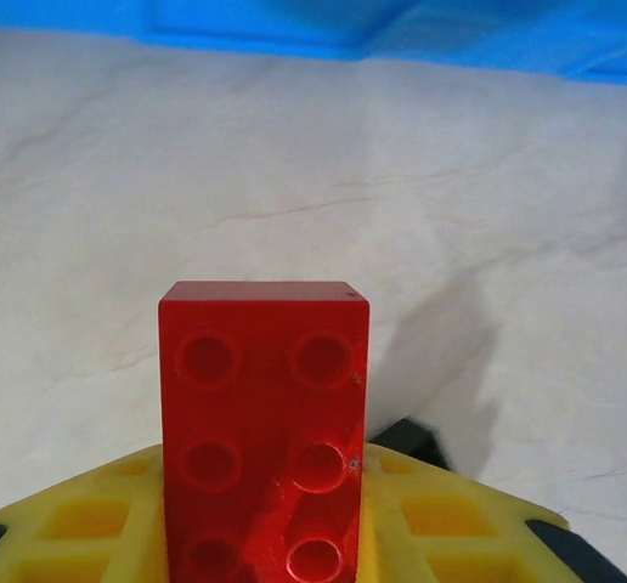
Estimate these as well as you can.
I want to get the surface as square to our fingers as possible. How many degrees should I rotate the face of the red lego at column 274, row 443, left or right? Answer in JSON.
{"turn": "none", "degrees": 0}
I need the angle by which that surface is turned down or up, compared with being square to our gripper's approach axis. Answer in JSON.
{"direction": "up", "degrees": 19}
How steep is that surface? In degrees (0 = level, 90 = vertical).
15°
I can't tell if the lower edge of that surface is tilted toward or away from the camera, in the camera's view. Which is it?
away
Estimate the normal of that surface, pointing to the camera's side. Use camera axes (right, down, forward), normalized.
[0.12, 0.11, -0.99]
